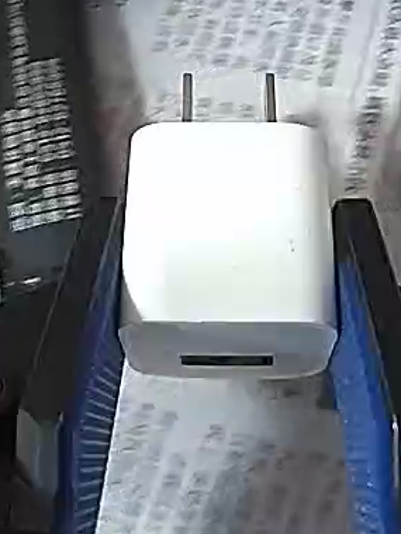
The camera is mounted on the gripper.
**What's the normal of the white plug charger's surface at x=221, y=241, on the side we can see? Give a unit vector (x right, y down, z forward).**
(-0.14, -0.35, -0.93)

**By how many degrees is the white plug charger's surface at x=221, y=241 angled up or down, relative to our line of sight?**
22° up.

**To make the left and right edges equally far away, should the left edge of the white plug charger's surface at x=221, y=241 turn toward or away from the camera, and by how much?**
Turn it 7° toward the camera.

